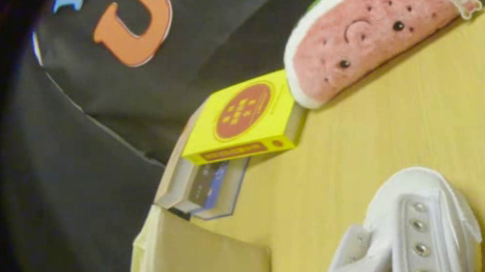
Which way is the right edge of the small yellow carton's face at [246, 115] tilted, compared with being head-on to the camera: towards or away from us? Towards
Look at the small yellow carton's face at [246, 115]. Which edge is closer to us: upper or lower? Lower
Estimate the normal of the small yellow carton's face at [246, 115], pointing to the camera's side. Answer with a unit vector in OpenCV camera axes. [-0.64, -0.49, -0.58]
